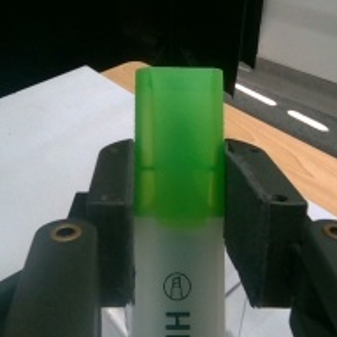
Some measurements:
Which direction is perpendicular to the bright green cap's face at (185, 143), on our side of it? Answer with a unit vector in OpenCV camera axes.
x=0.15, y=-0.02, z=-0.99

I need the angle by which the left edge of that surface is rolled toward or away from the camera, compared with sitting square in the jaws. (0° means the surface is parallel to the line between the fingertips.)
toward the camera by 5 degrees

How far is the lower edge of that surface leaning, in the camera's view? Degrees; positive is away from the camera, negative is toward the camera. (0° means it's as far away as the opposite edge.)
-5

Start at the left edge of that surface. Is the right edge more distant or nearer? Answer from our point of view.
more distant

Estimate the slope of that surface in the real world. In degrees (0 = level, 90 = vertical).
47 degrees

